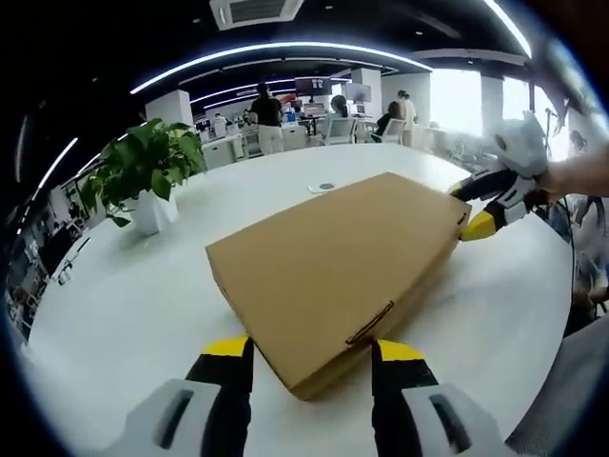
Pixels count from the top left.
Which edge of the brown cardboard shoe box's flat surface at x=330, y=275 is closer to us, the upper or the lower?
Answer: lower
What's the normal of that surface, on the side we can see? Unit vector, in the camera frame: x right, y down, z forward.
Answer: x=-0.09, y=-0.82, z=-0.56
